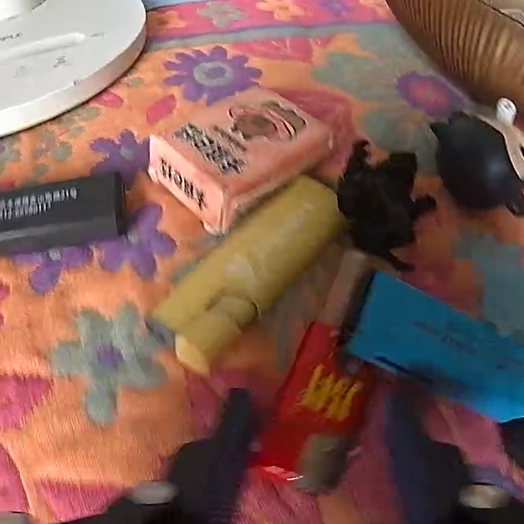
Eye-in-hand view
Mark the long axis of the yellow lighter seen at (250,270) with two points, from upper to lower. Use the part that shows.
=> (331,189) and (170,352)
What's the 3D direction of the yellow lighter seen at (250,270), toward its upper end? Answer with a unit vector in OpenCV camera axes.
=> (0.59, -0.59, 0.55)
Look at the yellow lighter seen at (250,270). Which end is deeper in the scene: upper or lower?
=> The upper end.
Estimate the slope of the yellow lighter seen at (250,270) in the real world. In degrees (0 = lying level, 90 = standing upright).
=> 1°.
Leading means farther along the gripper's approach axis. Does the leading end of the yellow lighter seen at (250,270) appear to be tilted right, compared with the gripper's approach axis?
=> Yes.
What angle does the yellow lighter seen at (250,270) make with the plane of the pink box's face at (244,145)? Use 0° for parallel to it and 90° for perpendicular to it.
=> 1°.
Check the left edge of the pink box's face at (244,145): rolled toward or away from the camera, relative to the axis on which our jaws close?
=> Toward the camera.
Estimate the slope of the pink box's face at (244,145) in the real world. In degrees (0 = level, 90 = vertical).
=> 0°.
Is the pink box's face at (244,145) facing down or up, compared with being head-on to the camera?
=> Up.
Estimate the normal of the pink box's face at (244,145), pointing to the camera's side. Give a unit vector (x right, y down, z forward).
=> (0.11, -0.59, -0.80)
